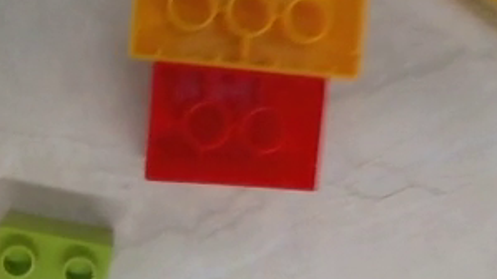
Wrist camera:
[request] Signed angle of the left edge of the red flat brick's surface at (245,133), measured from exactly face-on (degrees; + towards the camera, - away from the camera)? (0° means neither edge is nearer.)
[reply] 12
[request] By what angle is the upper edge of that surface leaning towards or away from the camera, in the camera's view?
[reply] Towards by 4 degrees.
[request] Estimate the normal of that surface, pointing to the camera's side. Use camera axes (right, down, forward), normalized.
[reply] (0.22, 0.08, -0.97)
